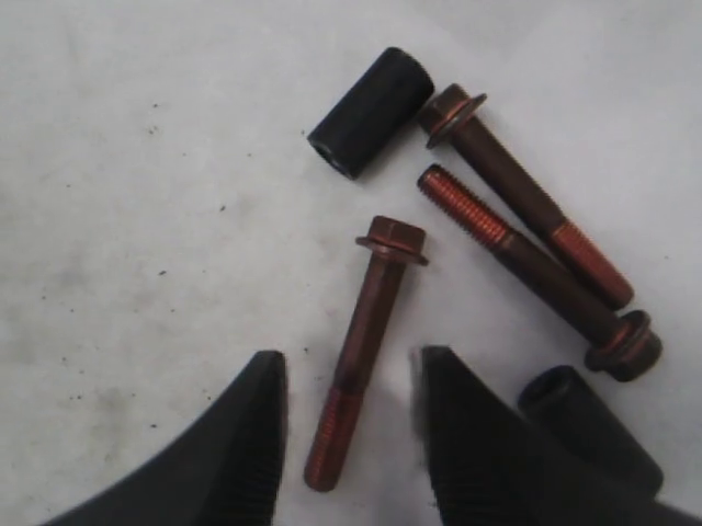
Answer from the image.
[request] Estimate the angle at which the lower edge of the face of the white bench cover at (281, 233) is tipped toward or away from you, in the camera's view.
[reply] toward by 5 degrees
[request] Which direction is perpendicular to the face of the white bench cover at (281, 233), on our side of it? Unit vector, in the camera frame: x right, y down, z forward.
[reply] x=-0.02, y=-0.04, z=-1.00
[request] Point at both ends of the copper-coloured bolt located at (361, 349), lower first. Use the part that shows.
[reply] (317, 490) and (402, 222)
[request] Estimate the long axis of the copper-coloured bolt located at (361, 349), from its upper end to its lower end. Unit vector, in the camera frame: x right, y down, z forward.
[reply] x=-0.30, y=0.95, z=0.05
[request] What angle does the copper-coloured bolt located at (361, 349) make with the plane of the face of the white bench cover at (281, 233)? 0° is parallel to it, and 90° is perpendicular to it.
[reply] 4 degrees
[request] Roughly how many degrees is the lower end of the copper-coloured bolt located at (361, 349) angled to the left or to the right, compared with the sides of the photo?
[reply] left by 18 degrees
